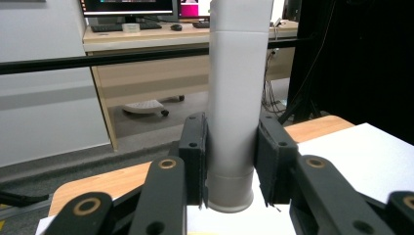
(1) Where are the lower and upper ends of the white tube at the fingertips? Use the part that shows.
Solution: <226, 212> and <243, 0>
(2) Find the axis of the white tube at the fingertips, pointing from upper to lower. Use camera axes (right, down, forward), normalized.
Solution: (-0.04, 0.96, 0.29)
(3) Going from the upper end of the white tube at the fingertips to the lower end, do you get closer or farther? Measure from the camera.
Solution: Farther.
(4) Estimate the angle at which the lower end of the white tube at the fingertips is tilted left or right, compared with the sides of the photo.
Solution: 5 degrees left.
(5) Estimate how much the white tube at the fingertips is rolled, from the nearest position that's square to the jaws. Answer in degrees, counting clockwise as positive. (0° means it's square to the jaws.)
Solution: 2
